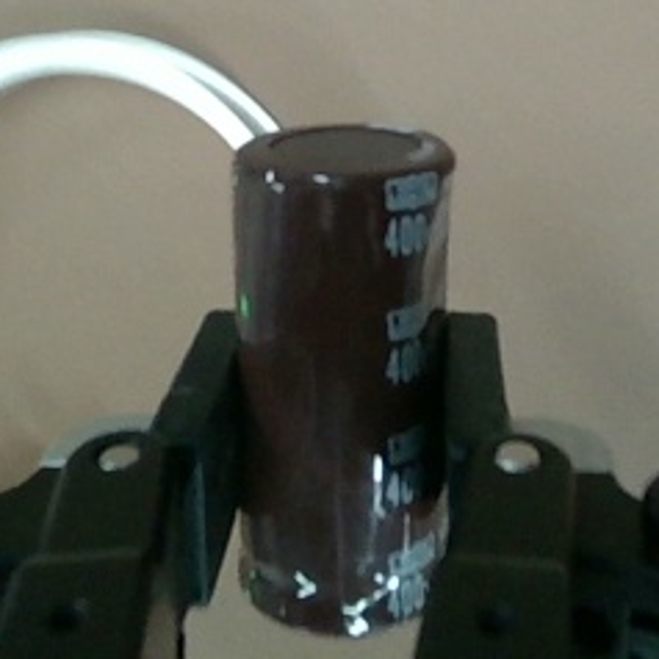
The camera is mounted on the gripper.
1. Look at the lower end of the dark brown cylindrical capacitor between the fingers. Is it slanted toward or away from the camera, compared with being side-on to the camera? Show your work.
Ends: lower (x=340, y=635); upper (x=339, y=125)
Axis, upper to lower (right, down, forward): x=0.01, y=0.92, z=0.39
Result: away
